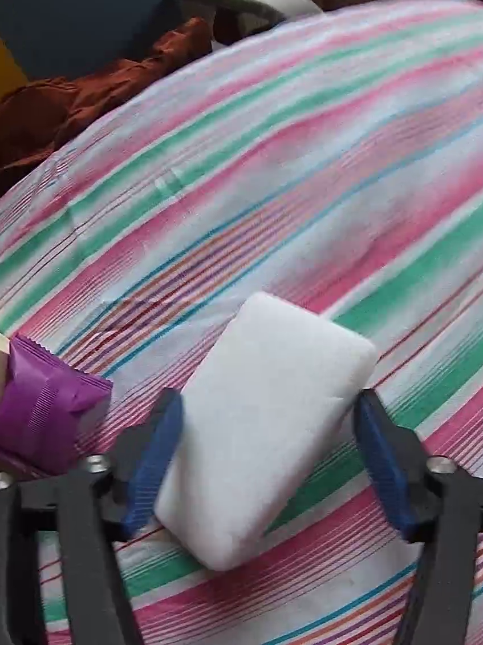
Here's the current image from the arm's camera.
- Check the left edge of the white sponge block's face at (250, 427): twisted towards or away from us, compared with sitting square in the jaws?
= away
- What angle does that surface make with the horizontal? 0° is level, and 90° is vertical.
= 5°
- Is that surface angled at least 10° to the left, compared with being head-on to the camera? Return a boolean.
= true
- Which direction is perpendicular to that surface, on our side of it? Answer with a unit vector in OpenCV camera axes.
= (-0.35, -0.35, -0.87)
